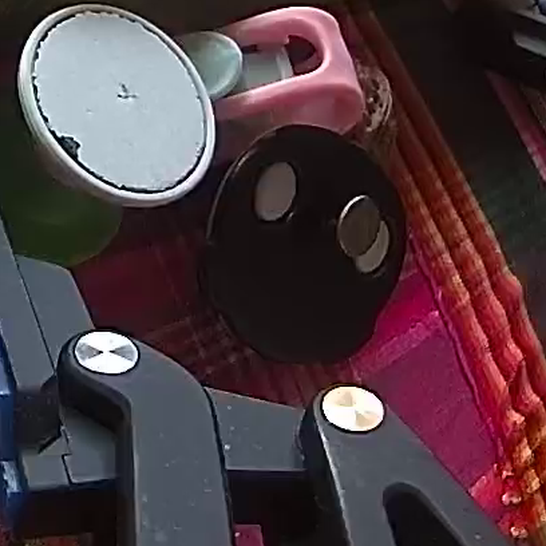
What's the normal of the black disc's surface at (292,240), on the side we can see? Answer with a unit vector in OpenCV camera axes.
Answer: [0.55, 0.10, -0.83]
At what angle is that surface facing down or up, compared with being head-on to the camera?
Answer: 4° down
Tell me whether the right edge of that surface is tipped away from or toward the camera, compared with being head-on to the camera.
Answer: Away
